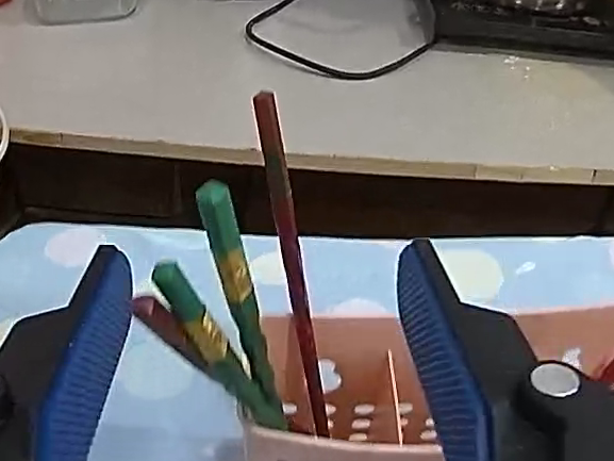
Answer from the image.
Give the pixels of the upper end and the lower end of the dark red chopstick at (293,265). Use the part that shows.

(262,91) and (323,438)

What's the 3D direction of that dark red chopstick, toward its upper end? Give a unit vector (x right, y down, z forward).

x=-0.15, y=-0.92, z=-0.36

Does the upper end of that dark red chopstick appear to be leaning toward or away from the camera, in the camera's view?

toward the camera

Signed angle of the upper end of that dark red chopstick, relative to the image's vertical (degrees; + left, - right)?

10

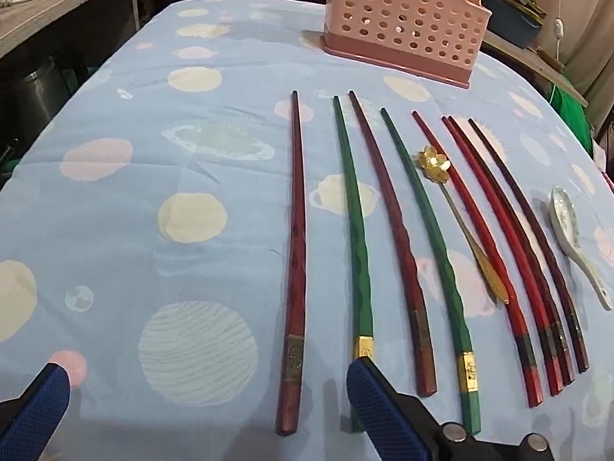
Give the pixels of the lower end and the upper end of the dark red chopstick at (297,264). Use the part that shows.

(285,436) and (293,91)

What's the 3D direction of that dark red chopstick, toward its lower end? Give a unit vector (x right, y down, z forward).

x=0.01, y=0.78, z=-0.63

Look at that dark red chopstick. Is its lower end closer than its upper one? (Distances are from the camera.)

yep

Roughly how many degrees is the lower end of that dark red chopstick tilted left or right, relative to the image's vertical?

left by 1°

